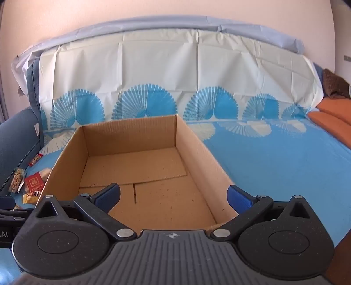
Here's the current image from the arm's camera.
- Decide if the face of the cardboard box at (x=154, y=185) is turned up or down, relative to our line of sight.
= up
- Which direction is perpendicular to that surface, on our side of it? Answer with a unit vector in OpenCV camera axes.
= x=-0.01, y=-0.86, z=-0.51
